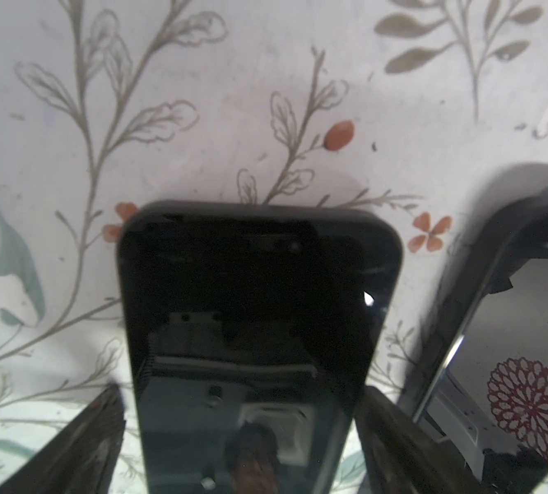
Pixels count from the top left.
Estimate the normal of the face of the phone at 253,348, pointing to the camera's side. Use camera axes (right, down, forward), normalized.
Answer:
x=0.15, y=0.40, z=-0.90
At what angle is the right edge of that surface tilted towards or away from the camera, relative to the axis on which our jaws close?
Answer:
2° away
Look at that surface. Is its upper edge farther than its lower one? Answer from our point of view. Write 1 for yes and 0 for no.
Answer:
0
